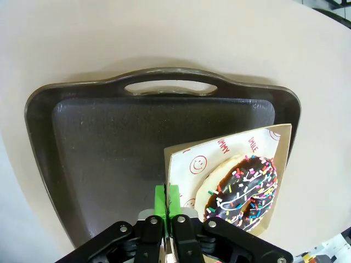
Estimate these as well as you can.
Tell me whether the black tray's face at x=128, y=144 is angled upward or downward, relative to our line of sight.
down

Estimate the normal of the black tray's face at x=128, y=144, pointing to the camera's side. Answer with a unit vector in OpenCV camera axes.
x=0.13, y=0.39, z=-0.91

